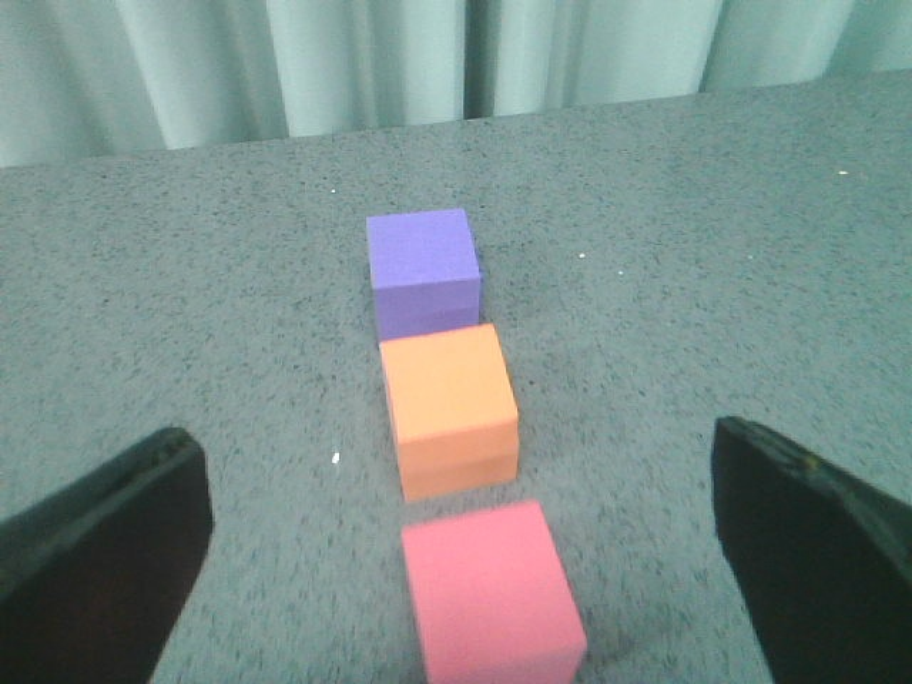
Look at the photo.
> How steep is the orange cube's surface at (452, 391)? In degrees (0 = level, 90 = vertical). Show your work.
Normal (right, down, forward): x=-0.02, y=-0.63, z=-0.78
Up: x=0.00, y=-0.63, z=-0.78
Result: 1 deg
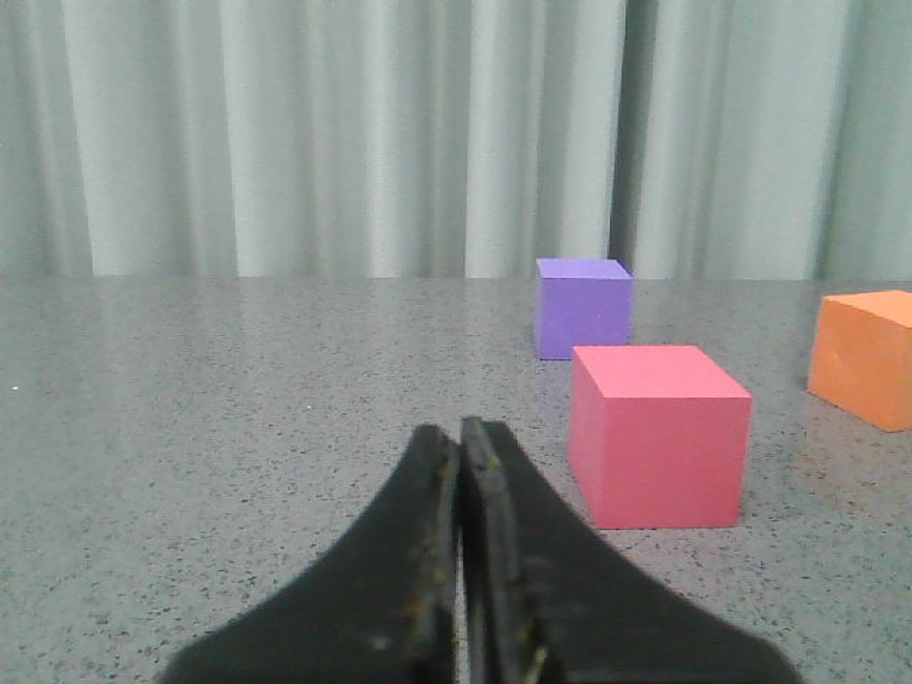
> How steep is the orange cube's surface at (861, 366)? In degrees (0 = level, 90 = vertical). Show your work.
Normal (right, down, forward): x=-0.96, y=0.12, z=-0.27
Up: x=0.01, y=-0.94, z=-0.33
Result: 88 deg
